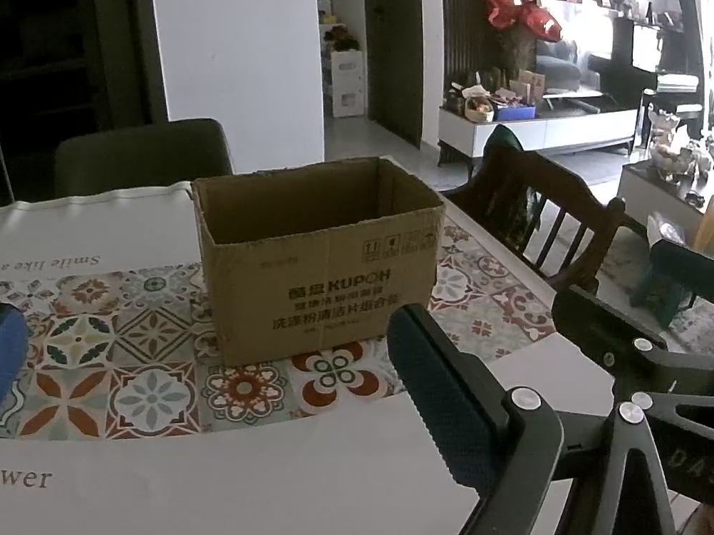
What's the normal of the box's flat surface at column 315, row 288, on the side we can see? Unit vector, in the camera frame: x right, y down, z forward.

x=0.39, y=0.55, z=-0.74

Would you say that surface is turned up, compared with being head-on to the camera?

no

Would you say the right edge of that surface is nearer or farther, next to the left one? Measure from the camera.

farther

